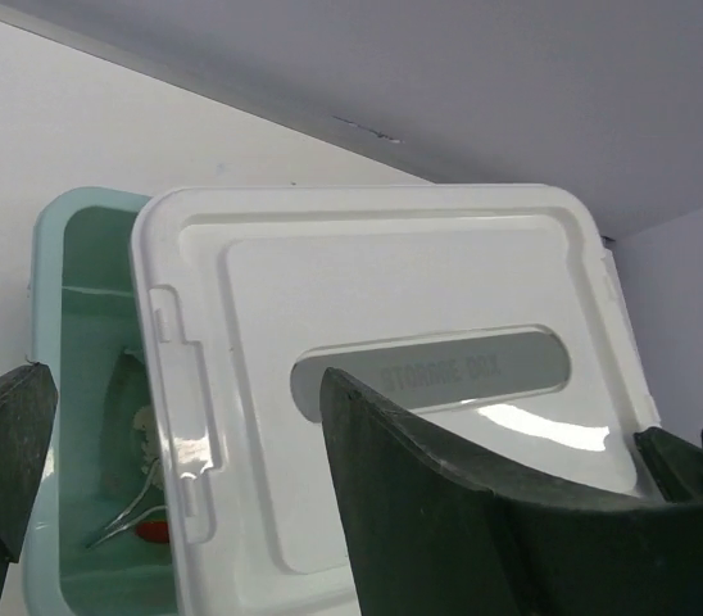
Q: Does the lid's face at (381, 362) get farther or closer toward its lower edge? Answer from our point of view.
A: Closer.
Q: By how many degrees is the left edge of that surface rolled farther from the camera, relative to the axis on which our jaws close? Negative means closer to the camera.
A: -16
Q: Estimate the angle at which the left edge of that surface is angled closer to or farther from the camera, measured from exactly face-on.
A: Closer by 33°.
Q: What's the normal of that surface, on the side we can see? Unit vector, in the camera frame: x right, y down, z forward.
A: [0.49, -0.28, -0.83]
